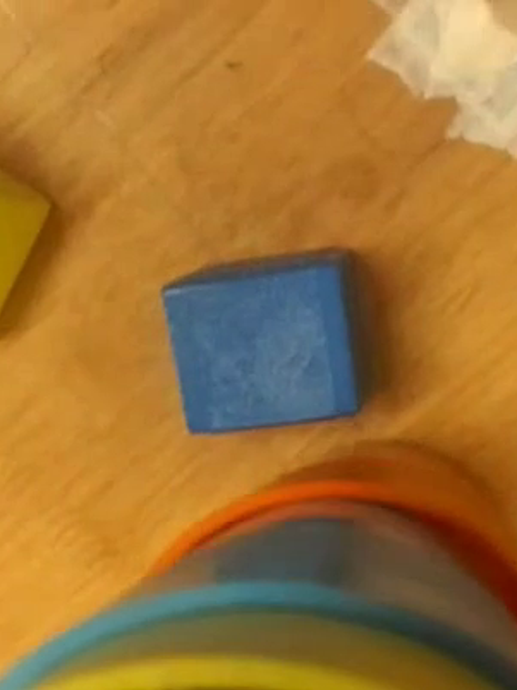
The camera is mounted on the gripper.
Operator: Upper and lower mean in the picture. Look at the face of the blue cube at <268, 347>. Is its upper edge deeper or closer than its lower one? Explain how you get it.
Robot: Normal (right, down, forward): [-0.17, 0.18, -0.97]
Result: Closer
